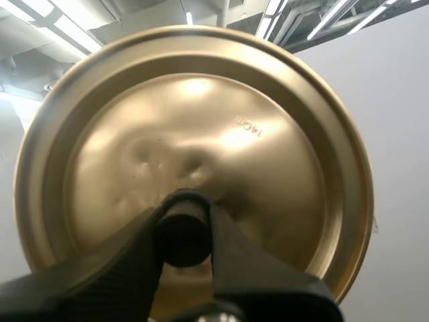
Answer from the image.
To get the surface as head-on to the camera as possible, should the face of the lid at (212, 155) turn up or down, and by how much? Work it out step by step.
Normal (right, down, forward): (-0.04, 0.12, -0.99)
Result: Turn it 6° up
